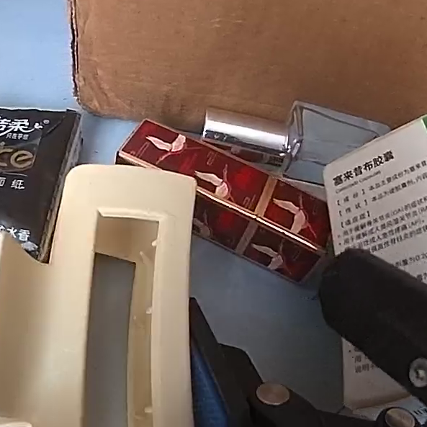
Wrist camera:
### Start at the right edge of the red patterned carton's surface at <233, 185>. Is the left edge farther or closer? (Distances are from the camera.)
closer

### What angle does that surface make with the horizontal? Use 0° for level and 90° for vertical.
4°

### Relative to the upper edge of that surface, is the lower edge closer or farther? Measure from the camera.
closer

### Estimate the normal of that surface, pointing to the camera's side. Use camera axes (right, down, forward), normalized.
[0.20, -0.51, -0.84]

